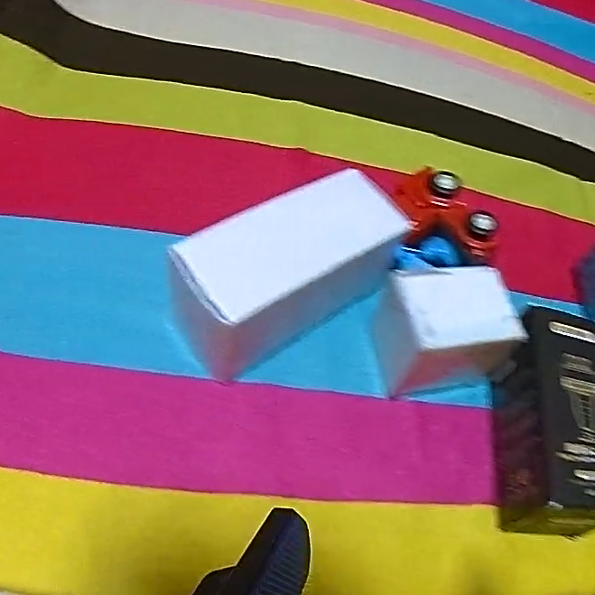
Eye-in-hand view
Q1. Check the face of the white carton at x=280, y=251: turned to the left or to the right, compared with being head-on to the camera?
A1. right

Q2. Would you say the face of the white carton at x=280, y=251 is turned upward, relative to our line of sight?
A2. yes

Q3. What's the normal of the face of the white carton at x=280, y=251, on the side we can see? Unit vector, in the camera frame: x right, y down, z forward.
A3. x=0.19, y=-0.53, z=-0.82

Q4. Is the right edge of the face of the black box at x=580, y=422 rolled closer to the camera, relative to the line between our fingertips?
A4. no

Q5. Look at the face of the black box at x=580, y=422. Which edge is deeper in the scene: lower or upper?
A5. upper

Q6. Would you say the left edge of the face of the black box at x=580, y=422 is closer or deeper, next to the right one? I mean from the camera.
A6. closer

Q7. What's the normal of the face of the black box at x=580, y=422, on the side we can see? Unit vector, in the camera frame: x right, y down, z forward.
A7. x=0.18, y=-0.56, z=-0.81

